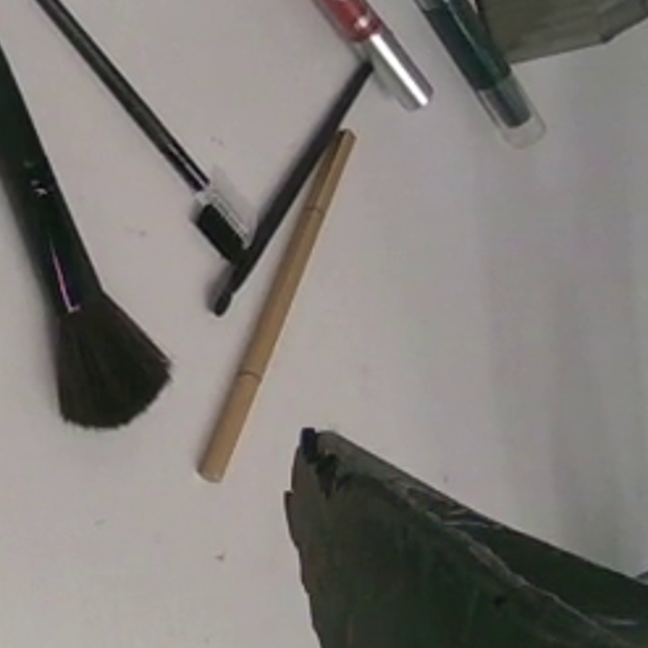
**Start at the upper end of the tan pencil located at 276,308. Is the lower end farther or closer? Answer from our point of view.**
Closer

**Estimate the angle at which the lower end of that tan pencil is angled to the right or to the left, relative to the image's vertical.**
21 degrees to the left

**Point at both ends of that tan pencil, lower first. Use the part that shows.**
209,480 and 345,130

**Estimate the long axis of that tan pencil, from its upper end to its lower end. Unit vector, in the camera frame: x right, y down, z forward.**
x=-0.29, y=0.82, z=-0.49

